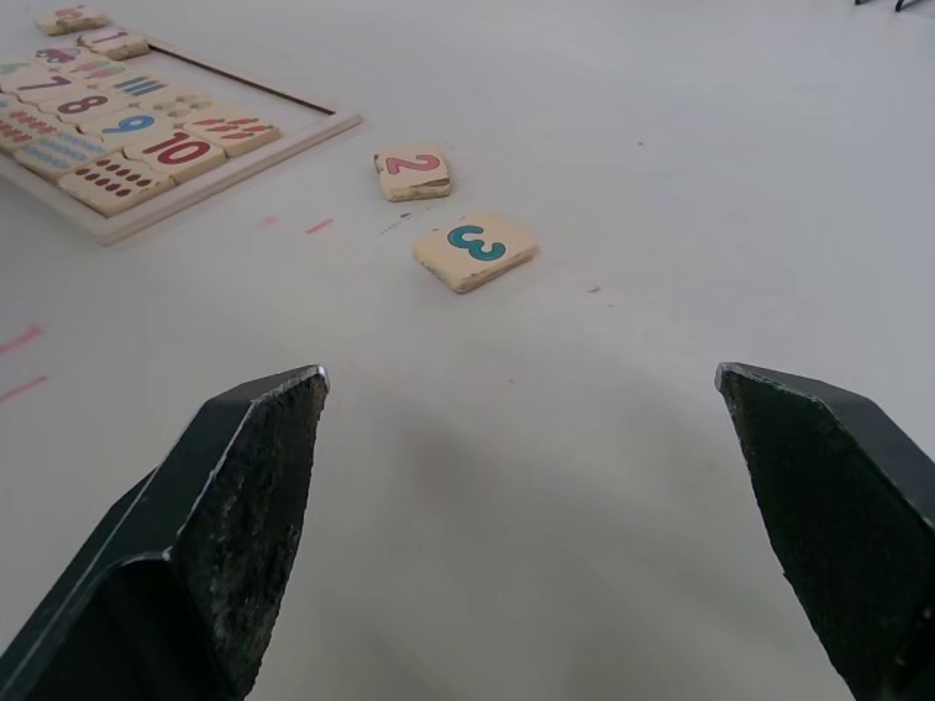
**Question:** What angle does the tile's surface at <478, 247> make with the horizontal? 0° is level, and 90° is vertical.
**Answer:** 2 deg

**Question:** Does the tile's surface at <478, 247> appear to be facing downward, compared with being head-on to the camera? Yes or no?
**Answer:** No

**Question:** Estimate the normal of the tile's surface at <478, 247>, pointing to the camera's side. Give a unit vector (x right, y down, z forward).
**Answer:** (0.03, -0.70, -0.71)

